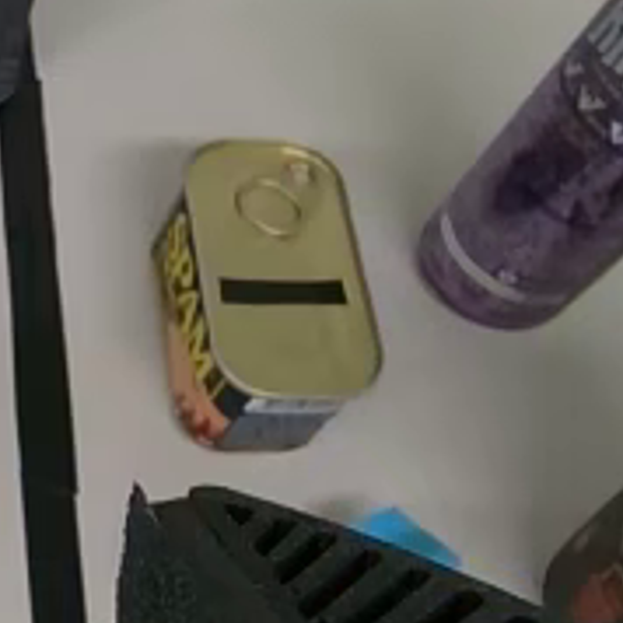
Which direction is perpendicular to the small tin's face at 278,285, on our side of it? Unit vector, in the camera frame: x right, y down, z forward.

x=0.34, y=-0.51, z=-0.79

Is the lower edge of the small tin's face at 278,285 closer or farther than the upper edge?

closer

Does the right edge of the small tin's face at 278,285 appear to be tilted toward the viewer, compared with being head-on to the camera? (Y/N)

N

